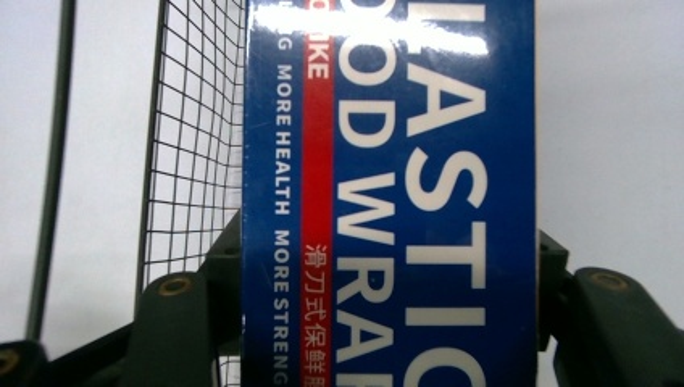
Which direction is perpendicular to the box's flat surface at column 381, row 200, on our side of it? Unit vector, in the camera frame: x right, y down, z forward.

[-0.01, -0.01, -1.00]

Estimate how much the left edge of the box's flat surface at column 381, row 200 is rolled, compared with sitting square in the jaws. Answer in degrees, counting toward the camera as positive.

-1

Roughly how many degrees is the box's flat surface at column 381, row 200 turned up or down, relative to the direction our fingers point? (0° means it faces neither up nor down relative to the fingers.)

Up by 19 degrees.

